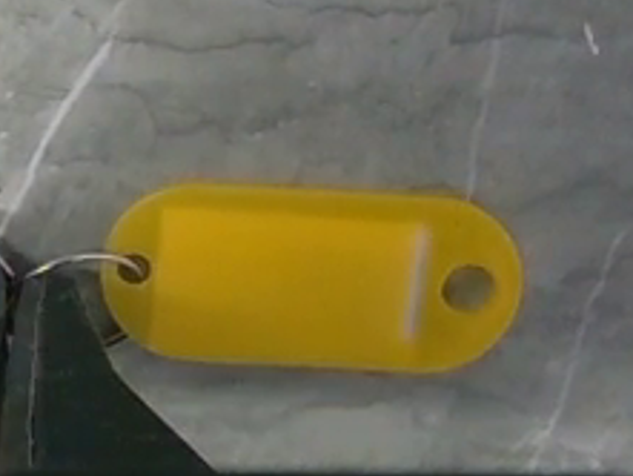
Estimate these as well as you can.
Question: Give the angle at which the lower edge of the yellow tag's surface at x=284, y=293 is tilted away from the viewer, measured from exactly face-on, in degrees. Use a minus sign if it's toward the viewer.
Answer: 28

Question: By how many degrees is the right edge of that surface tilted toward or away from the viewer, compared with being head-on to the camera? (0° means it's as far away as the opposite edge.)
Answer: 6 deg away from the viewer

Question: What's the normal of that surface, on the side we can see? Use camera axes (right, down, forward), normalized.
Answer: x=0.12, y=0.43, z=-0.90

